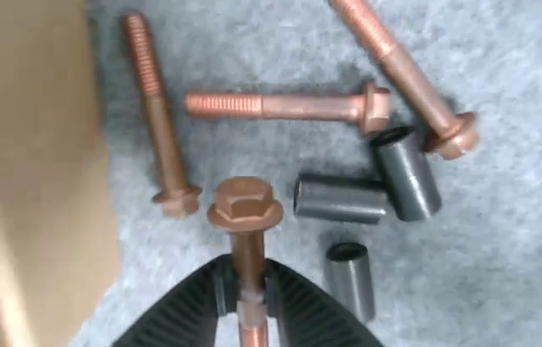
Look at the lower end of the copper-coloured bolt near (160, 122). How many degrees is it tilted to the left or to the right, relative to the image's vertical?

Right by 14 deg.

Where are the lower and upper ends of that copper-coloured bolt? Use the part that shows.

(183, 217) and (133, 12)

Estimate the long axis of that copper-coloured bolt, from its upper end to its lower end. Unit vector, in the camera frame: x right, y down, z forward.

[0.15, 0.96, 0.22]

